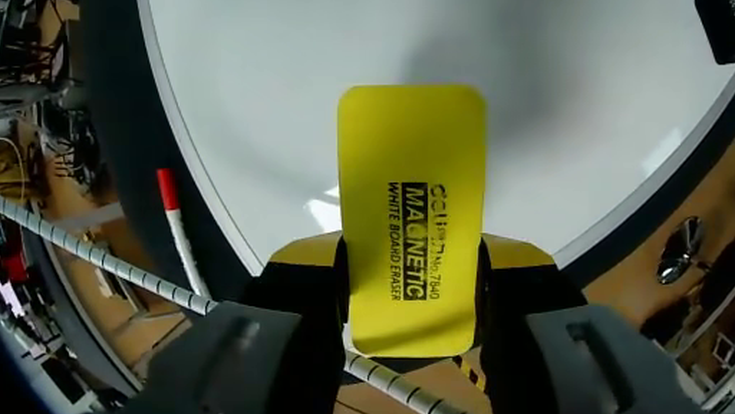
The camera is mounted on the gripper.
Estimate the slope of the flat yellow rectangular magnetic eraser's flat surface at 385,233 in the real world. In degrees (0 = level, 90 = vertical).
6 degrees.
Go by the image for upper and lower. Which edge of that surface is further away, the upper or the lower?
The lower edge.
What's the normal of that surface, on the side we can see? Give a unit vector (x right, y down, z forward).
x=-0.12, y=0.25, z=-0.96
